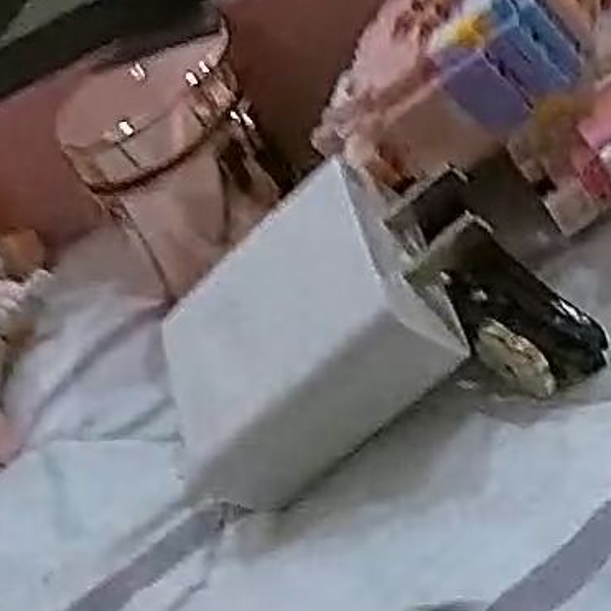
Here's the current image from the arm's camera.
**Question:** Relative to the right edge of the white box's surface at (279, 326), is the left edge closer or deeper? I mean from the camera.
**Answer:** deeper

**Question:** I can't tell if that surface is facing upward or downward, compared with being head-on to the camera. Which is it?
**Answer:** up

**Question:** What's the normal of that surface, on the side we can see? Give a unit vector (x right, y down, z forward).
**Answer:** (-0.69, -0.34, -0.64)

